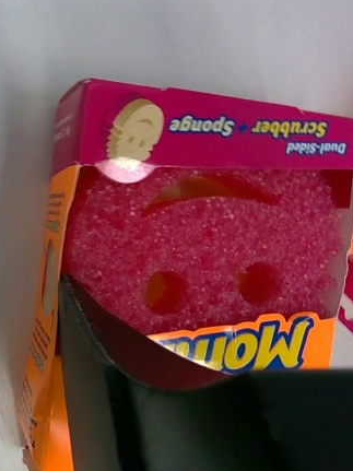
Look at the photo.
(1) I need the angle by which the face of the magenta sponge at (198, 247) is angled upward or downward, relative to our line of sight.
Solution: 11° downward
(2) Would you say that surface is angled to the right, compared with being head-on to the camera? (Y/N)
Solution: Y
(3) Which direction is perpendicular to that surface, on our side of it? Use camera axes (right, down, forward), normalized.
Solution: [0.51, 0.13, -0.85]
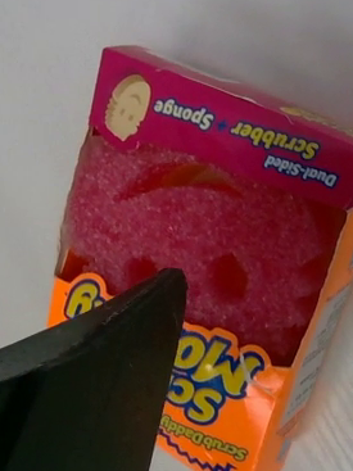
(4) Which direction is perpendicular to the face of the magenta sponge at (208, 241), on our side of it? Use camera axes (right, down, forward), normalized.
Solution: [-0.61, 0.18, -0.77]
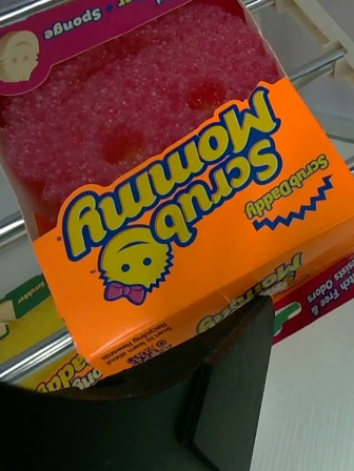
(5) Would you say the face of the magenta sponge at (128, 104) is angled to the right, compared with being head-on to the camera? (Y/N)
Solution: N
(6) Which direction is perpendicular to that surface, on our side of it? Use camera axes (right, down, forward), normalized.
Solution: [-0.37, -0.34, -0.86]
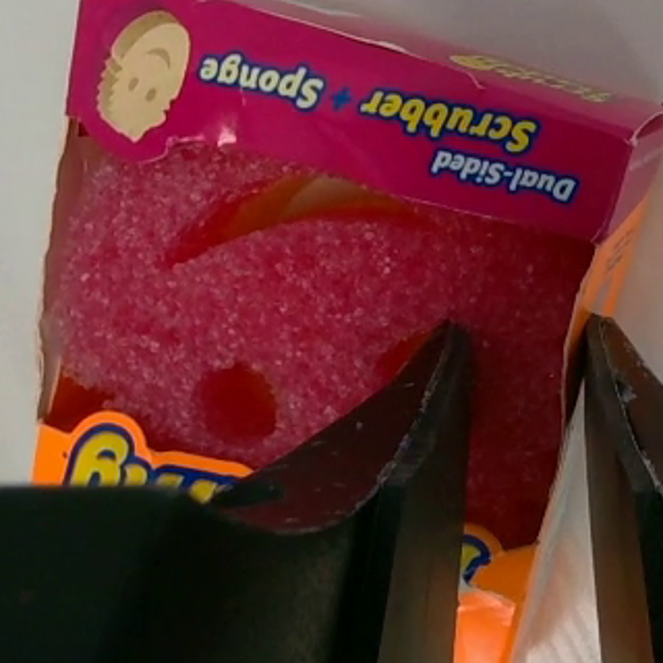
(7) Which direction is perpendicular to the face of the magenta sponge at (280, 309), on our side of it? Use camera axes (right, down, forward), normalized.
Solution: [-0.44, 0.31, -0.84]
